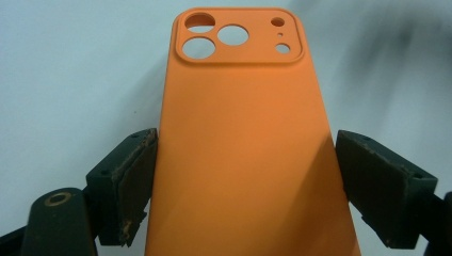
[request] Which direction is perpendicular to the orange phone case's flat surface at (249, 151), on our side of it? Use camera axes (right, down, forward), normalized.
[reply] x=0.05, y=-0.44, z=-0.90
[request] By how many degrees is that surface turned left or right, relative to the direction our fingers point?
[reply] Right by 4 deg
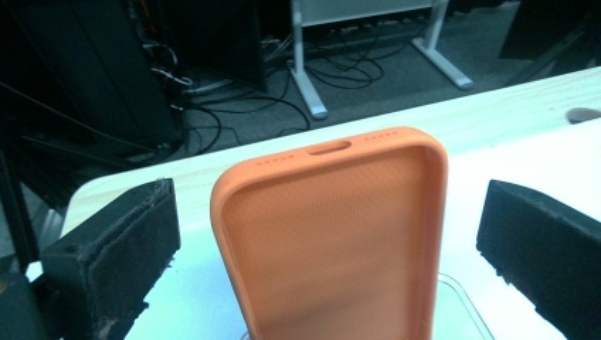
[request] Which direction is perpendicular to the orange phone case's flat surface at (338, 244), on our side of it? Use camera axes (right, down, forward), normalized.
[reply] x=0.18, y=0.46, z=-0.87
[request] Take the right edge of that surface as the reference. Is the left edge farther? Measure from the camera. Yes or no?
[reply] No
